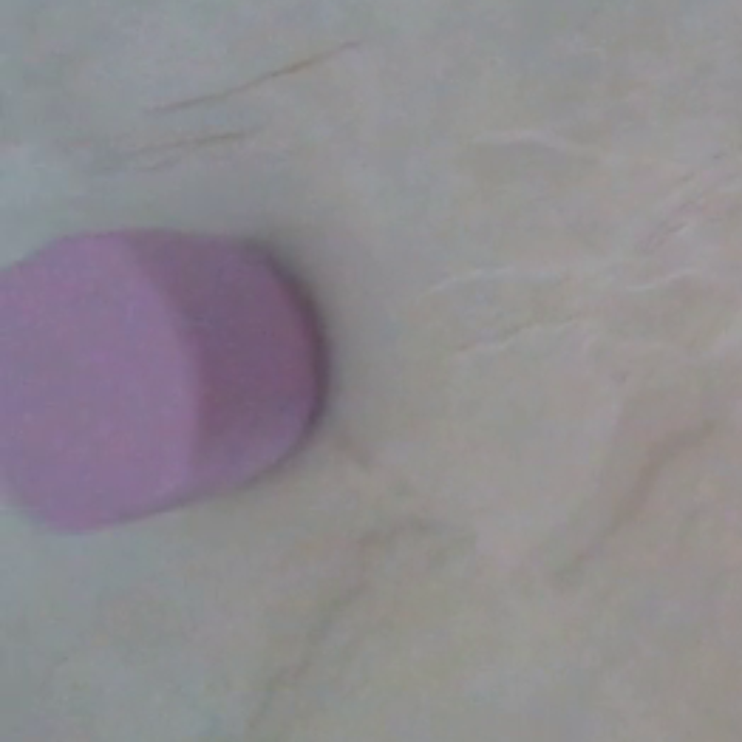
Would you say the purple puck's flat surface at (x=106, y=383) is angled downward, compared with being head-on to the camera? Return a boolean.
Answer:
True
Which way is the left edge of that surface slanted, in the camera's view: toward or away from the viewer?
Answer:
Away from the viewer.
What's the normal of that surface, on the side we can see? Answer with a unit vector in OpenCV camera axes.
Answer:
[-0.73, 0.16, -0.66]
